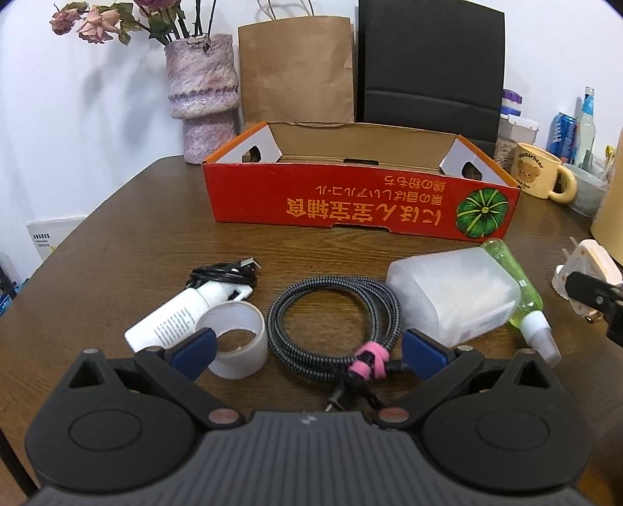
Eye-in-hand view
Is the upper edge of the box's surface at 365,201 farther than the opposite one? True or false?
False

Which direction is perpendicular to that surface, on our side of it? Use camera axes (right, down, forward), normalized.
(-0.14, 0.63, -0.77)

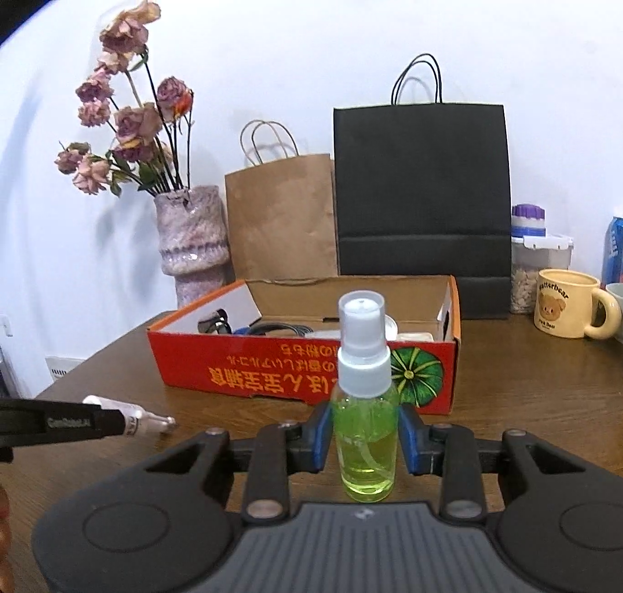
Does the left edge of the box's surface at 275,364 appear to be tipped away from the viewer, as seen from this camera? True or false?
True

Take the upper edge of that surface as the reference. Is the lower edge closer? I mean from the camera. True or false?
False

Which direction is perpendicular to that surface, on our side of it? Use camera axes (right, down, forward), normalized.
(-0.35, 0.33, -0.88)

